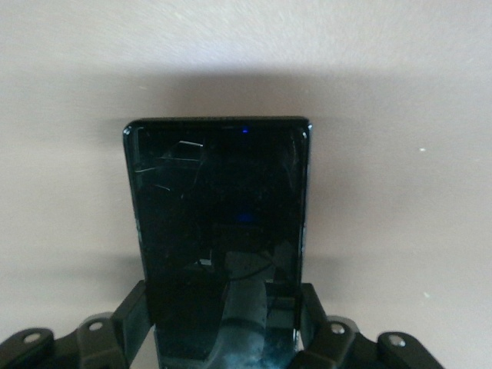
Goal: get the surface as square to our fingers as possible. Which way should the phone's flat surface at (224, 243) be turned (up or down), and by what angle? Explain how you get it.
Normal (right, down, forward): x=-0.03, y=0.31, z=-0.95
Fingers: x=0.00, y=-0.11, z=0.99
Result: turn it up by 12 deg

